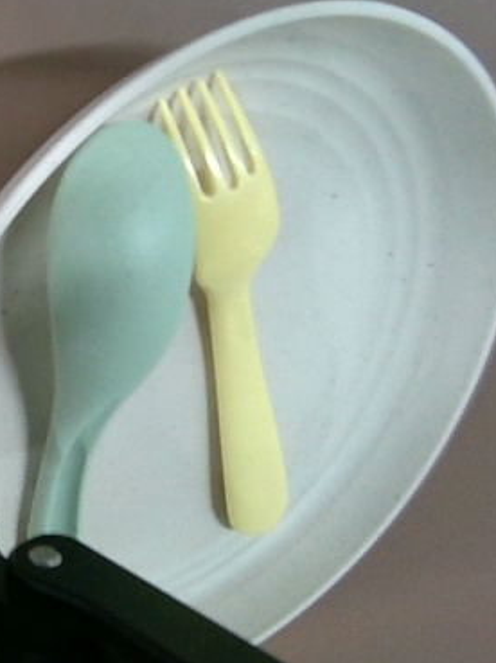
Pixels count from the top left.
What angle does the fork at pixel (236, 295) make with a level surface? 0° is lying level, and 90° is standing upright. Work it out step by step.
Ends: upper (215, 72); lower (256, 532)
Axis, lower to upper (right, down, forward): x=-0.04, y=-0.80, z=-0.60
Up: x=0.47, y=0.42, z=-0.77
Result: 6 degrees
